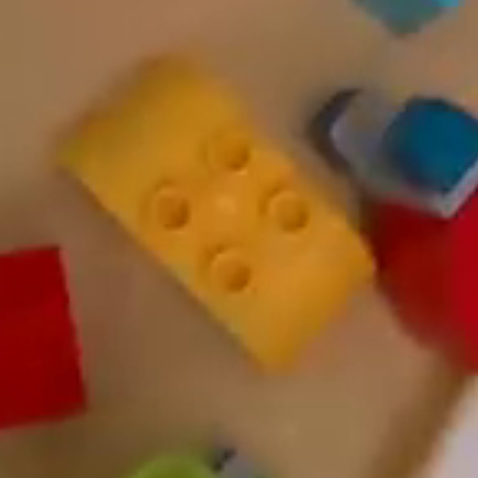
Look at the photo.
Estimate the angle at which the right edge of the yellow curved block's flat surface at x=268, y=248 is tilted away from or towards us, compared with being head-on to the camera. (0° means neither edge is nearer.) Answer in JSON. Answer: {"direction": "away", "degrees": 1}
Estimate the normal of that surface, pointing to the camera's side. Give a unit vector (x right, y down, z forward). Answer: [0.00, 0.00, -1.00]
